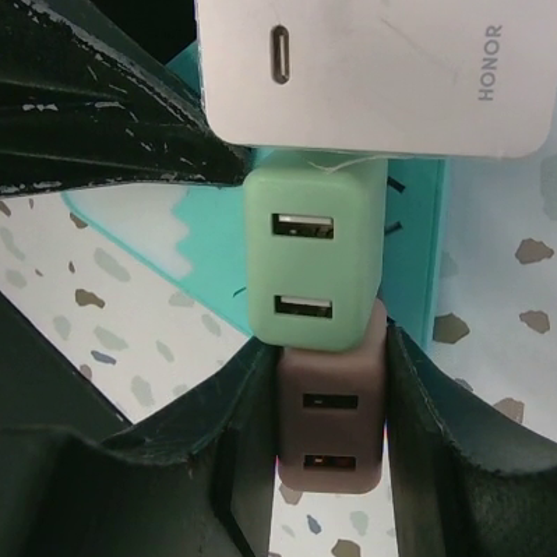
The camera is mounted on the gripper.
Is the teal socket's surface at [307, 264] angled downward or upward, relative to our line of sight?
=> Downward
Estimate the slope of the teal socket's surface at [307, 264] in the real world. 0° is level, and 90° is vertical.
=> 14°
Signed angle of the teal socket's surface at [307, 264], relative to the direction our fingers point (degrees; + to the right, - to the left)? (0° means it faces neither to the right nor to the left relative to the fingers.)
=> -9
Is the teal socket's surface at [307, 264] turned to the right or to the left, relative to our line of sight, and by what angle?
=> To the left by 12°
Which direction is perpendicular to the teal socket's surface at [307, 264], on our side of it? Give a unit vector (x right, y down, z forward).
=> x=-0.24, y=0.43, z=-0.87
